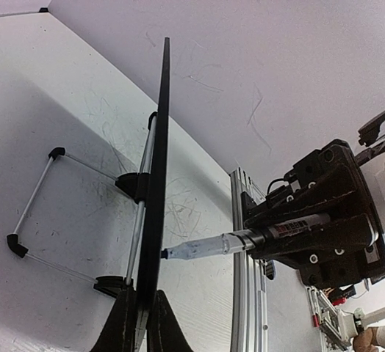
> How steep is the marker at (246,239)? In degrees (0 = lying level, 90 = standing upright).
29 degrees
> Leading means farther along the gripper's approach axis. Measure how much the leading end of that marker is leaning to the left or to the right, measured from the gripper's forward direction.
75 degrees to the right
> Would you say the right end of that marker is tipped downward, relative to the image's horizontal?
no
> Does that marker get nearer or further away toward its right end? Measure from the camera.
further away
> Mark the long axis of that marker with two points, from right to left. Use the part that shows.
(329,216) and (161,256)
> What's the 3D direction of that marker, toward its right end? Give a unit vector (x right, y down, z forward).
x=0.89, y=-0.05, z=0.45
